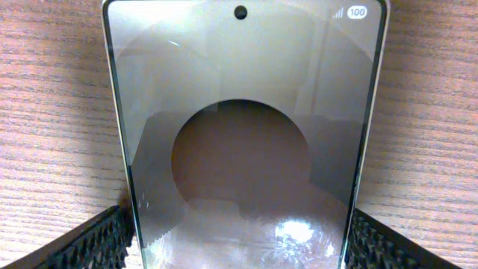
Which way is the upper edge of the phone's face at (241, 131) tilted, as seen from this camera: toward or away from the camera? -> Toward the camera.
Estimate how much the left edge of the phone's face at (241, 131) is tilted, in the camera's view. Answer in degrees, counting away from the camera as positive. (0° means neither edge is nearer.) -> 2
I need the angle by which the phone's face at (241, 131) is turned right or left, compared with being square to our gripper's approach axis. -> Left by 2 degrees.
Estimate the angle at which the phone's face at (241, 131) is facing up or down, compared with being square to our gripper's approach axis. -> Up by 7 degrees.
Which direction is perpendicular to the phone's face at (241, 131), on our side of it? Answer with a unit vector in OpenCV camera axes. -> x=-0.05, y=0.33, z=-0.94
